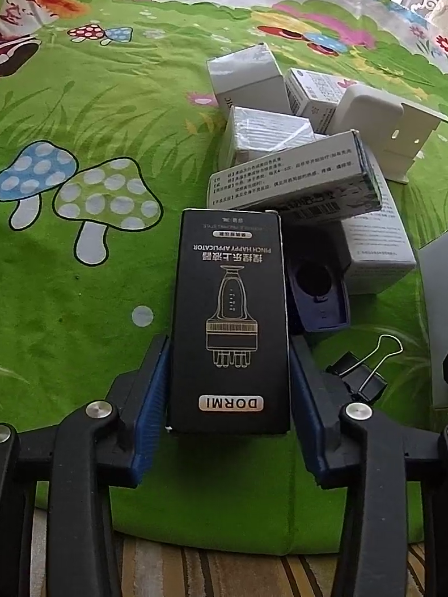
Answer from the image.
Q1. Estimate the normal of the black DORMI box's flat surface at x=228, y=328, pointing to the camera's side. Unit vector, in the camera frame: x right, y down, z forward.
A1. [0.07, -0.37, -0.93]

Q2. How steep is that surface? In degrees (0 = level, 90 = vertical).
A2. 8 deg.

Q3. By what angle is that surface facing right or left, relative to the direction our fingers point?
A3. 5 deg right.

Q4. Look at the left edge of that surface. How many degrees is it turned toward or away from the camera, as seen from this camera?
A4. 5 deg toward the camera.

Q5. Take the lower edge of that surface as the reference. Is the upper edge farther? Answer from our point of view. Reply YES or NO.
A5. YES

